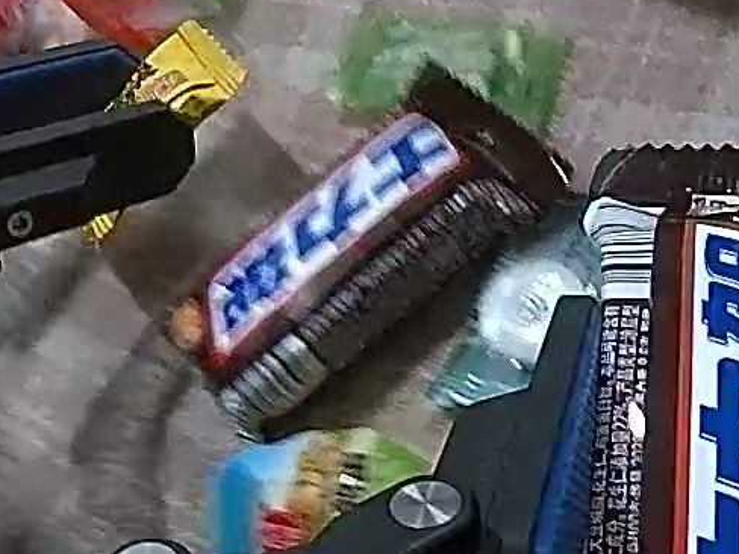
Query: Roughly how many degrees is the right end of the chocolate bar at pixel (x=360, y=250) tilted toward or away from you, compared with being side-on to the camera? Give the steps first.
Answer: Ends: right (x=521, y=113); left (x=204, y=389)
Axis, left to right (right, down, forward): x=0.75, y=-0.66, z=0.06
Result: 4 deg away.
